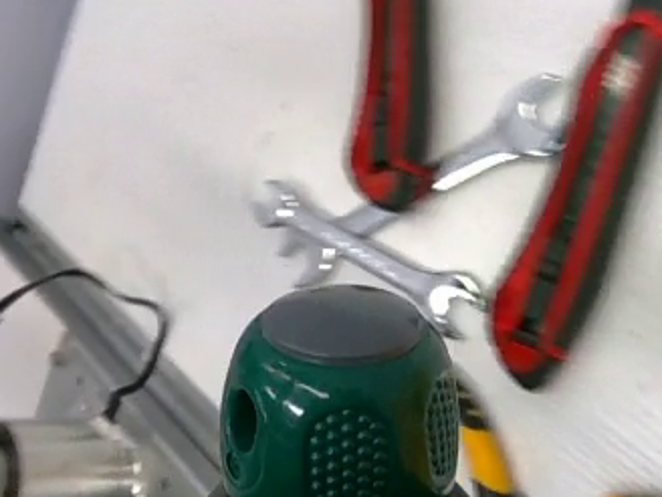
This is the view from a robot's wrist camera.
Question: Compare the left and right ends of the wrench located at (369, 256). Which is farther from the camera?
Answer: left

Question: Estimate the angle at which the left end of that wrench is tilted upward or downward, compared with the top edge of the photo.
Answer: 29 degrees up

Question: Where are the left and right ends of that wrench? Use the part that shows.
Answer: (258, 194) and (479, 318)

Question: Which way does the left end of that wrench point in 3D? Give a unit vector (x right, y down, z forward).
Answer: [-0.65, -0.37, 0.66]

